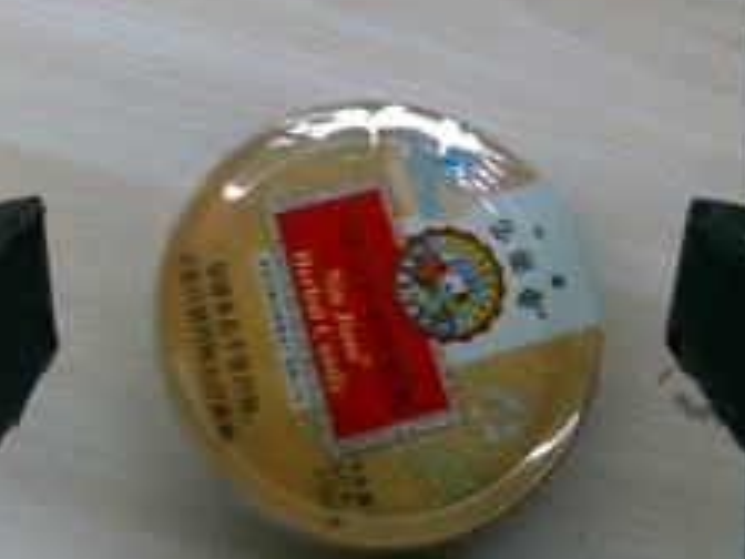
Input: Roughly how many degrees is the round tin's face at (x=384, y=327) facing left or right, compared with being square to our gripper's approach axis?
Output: 1 deg right
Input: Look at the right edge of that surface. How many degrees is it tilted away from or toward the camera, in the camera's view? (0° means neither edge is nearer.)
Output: 8 deg away from the camera
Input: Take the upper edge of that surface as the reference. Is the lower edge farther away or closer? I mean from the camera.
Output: Closer
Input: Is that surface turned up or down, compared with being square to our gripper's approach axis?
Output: Up
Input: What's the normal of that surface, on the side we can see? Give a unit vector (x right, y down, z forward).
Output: (0.11, -0.22, -0.97)
